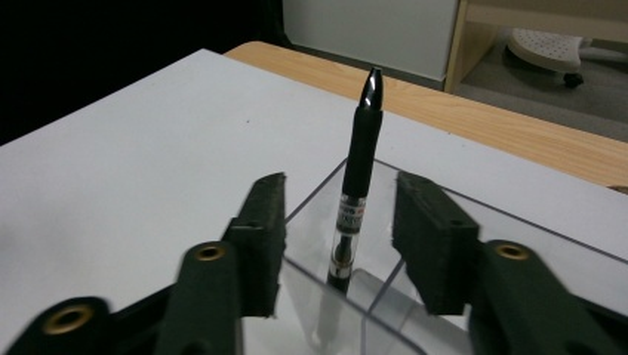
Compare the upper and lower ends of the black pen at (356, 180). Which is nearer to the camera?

Upper.

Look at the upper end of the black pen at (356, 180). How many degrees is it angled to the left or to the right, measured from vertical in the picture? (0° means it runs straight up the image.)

Right by 10 deg.

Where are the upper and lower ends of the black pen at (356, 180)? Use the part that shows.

(376, 68) and (335, 291)

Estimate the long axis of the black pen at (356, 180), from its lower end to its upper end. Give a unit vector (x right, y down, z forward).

(0.12, -0.91, -0.39)

